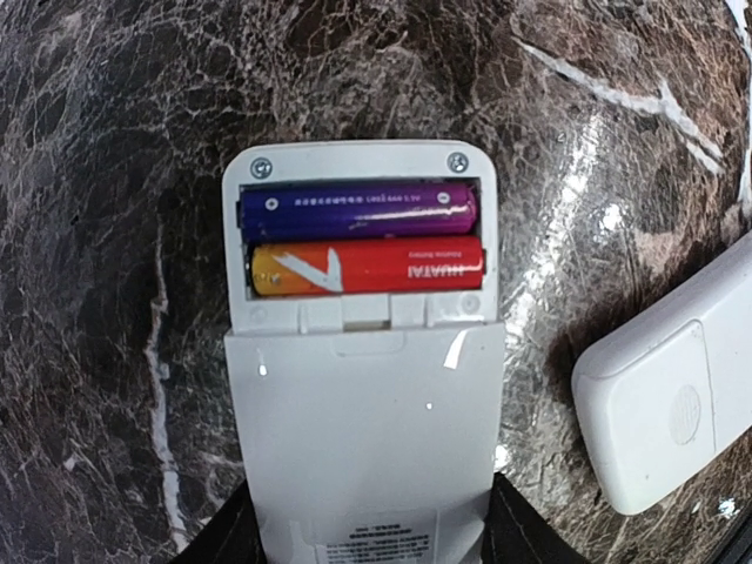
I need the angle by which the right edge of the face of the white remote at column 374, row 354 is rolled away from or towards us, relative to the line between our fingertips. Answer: 4° away.
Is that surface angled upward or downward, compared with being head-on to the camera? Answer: Down.
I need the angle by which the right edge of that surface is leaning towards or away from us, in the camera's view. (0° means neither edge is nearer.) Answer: 5° away.
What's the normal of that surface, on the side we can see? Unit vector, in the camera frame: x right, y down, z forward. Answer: (0.08, 0.09, -0.99)
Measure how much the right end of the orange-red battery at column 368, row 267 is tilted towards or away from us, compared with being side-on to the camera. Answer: 3° away.
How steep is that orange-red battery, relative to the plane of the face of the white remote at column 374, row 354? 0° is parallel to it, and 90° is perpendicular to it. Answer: 1°.
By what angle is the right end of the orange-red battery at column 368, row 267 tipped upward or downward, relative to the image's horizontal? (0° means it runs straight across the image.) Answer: 3° up.
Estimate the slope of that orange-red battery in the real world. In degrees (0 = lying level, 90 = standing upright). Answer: 3°.
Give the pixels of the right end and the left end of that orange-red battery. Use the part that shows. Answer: column 486, row 262 and column 251, row 274
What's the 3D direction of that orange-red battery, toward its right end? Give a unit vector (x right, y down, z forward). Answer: (1.00, -0.05, 0.06)
